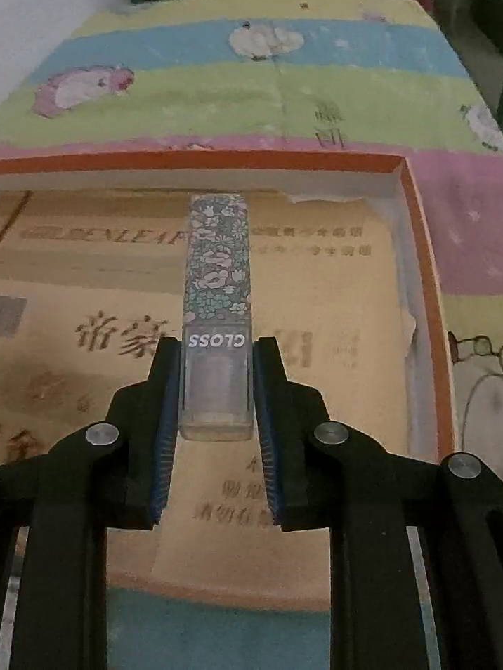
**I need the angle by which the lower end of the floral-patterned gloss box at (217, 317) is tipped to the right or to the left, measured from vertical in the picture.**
1° left

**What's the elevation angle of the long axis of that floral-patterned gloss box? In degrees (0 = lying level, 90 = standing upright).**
8°

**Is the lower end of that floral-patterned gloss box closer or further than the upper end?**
closer

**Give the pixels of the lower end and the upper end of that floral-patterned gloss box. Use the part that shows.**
(215, 440) and (218, 193)

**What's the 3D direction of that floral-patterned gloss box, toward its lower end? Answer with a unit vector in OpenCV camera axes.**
x=0.02, y=0.94, z=-0.34

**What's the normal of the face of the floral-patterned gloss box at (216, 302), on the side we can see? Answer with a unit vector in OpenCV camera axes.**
x=0.01, y=-0.35, z=-0.94

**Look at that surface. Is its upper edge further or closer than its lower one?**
further

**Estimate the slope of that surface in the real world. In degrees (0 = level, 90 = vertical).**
9°

